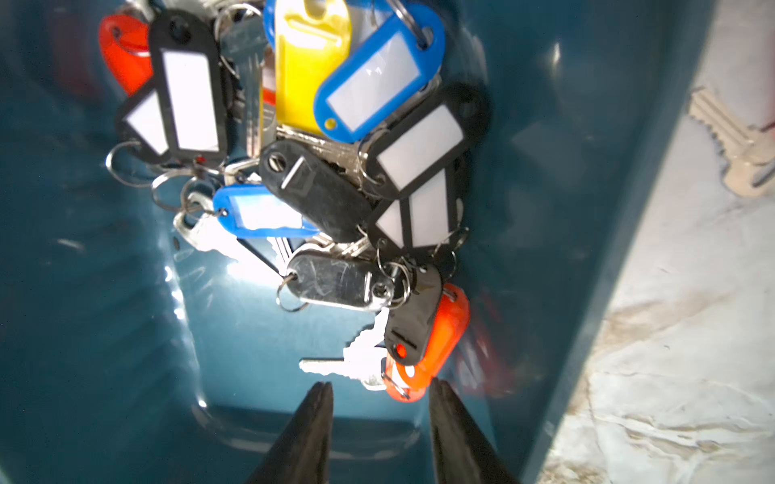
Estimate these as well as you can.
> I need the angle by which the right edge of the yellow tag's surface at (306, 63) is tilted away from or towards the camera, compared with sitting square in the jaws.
towards by 2°
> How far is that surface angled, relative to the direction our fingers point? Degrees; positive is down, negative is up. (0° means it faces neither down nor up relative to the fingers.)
10
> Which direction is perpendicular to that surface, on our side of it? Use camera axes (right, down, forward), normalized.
[-0.03, 0.60, -0.80]
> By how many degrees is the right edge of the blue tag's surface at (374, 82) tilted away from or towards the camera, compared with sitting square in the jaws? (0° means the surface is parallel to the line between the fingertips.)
away by 11°
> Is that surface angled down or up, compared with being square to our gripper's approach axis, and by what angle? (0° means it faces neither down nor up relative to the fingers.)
down by 16°
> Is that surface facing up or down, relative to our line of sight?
down
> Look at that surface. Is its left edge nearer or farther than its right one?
nearer
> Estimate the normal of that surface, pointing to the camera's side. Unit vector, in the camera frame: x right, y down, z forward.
[0.20, 0.67, -0.71]
